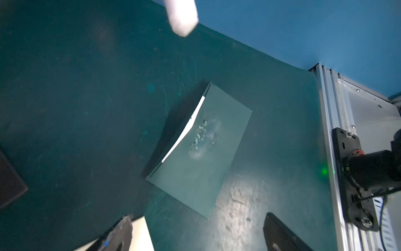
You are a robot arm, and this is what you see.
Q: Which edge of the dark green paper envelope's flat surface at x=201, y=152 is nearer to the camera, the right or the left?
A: left
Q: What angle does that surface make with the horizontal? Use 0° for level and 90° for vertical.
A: 0 degrees
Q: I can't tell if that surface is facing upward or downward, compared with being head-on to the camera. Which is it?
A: up
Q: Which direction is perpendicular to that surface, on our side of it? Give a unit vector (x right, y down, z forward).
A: x=0.26, y=-0.41, z=-0.87
